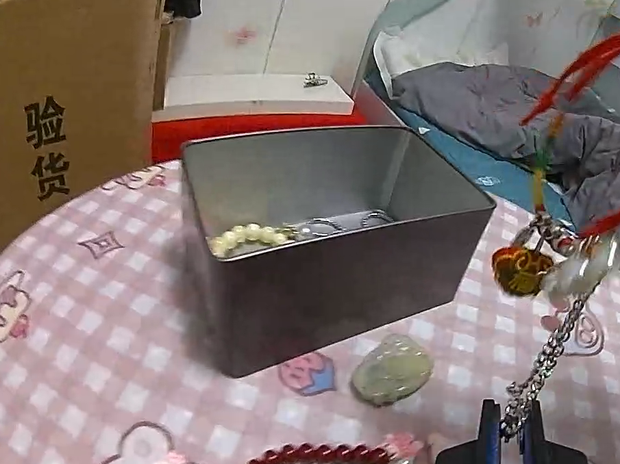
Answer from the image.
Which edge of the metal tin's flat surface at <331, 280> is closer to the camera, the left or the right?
The left edge
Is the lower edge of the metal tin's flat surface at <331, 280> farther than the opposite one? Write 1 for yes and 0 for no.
1
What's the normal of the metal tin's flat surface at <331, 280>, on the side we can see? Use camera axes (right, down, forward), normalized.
x=0.40, y=0.59, z=-0.71
